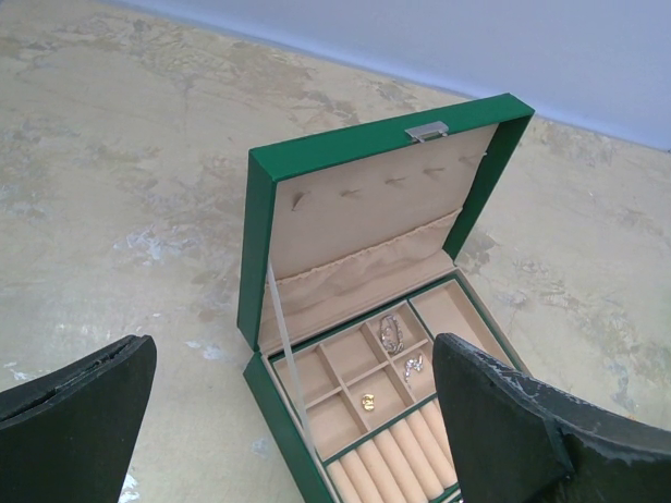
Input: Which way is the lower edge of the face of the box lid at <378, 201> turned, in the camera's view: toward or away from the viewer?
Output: Away.
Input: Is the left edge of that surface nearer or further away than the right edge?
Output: Nearer.
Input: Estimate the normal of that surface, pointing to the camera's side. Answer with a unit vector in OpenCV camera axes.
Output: x=0.57, y=0.65, z=-0.51
